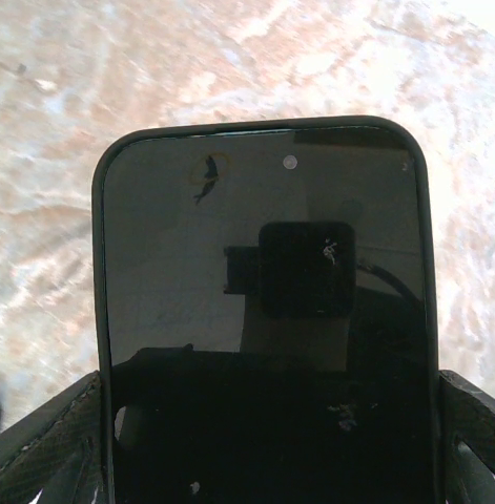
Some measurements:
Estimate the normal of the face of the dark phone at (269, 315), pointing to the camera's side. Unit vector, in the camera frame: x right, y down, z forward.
[-0.06, -0.04, -1.00]

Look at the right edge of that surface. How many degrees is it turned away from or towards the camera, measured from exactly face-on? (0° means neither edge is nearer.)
0 deg

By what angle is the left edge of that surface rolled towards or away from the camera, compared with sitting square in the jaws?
0 deg

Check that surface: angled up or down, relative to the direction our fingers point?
Up

